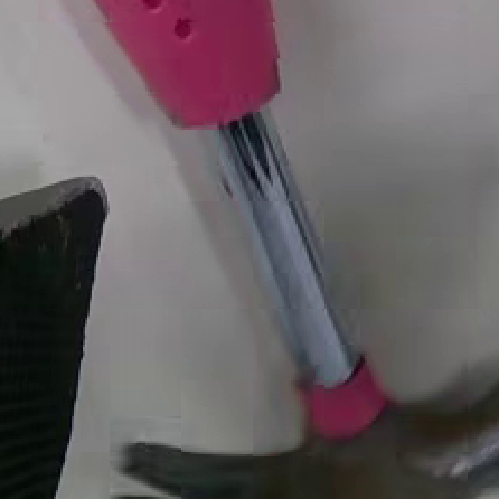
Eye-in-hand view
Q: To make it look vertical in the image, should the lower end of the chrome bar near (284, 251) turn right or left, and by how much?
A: Turn it 20 degrees left.
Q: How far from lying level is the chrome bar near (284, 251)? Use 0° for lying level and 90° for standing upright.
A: 3 degrees.
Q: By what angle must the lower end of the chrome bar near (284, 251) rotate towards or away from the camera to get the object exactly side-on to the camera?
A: Turn it 26 degrees towards the camera.
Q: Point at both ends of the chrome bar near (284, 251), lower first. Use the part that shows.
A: (333, 386) and (237, 119)
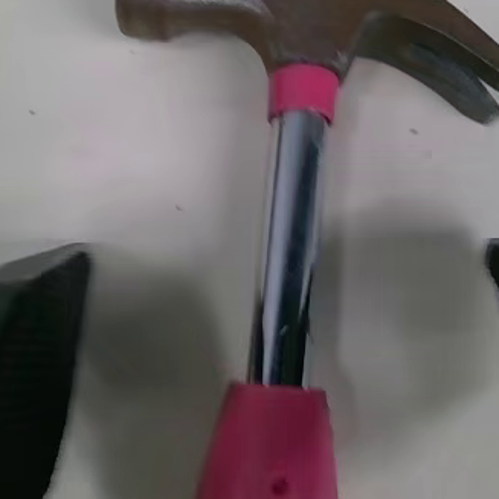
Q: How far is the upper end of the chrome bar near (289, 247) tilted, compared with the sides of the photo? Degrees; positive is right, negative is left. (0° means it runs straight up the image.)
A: 5
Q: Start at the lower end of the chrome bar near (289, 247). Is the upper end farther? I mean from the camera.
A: Yes.
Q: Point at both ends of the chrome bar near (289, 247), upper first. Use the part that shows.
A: (301, 112) and (276, 385)
